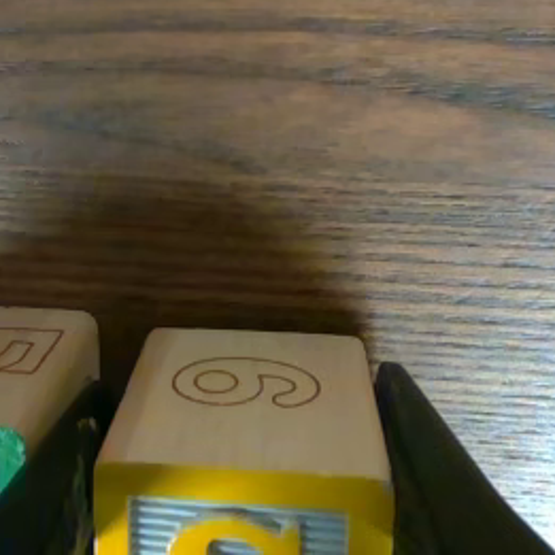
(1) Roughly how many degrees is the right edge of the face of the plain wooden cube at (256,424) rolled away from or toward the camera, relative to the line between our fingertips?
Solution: 0 degrees.
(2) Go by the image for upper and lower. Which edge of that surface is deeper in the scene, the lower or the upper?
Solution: The upper edge.
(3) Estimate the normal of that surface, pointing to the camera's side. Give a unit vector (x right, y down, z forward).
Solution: x=0.03, y=-0.90, z=-0.44
